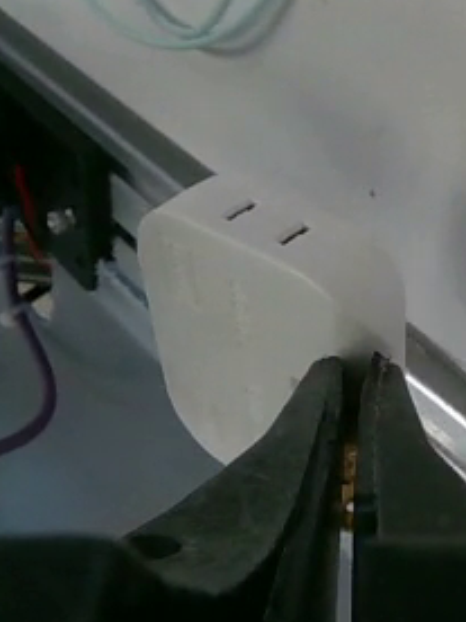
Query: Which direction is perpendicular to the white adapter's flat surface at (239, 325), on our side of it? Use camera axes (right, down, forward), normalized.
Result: [-0.71, 0.44, -0.55]
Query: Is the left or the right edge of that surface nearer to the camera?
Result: the right edge
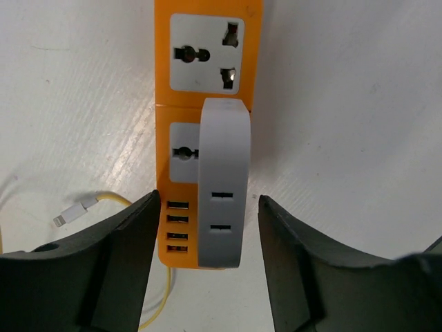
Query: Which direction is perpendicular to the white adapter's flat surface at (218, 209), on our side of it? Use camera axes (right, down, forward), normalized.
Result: [0.00, 0.36, -0.93]
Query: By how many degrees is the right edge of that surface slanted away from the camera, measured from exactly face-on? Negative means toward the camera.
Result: 0
